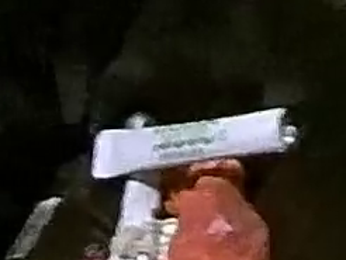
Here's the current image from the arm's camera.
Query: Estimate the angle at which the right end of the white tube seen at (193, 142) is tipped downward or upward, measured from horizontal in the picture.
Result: upward by 7 degrees
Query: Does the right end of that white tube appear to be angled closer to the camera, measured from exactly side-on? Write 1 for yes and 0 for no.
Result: 1
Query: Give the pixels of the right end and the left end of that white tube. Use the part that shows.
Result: (295, 127) and (90, 154)
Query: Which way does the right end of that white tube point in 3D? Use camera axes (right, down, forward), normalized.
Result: [0.82, -0.11, -0.56]
